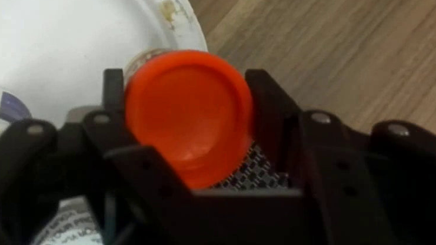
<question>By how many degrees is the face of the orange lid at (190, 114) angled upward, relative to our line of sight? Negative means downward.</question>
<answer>-17</answer>
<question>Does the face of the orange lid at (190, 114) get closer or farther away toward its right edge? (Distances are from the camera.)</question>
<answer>Farther away</answer>
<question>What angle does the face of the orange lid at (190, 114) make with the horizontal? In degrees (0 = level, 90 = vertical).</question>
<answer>6 degrees</answer>
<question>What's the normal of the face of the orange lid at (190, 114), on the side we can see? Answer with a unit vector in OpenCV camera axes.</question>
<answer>[0.28, 0.30, -0.91]</answer>
